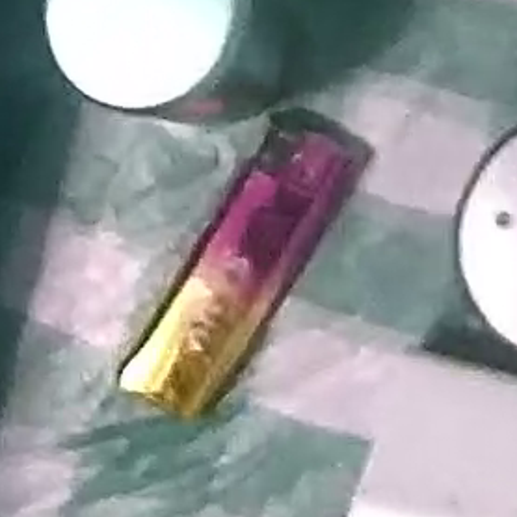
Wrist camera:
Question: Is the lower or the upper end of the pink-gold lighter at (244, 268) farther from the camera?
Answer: the lower end

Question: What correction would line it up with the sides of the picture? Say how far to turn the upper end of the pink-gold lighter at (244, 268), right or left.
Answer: turn it left by 31°

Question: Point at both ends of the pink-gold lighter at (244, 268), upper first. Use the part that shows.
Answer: (329, 121) and (157, 411)

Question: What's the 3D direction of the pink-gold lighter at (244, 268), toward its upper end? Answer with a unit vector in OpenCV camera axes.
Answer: x=0.49, y=-0.86, z=-0.16

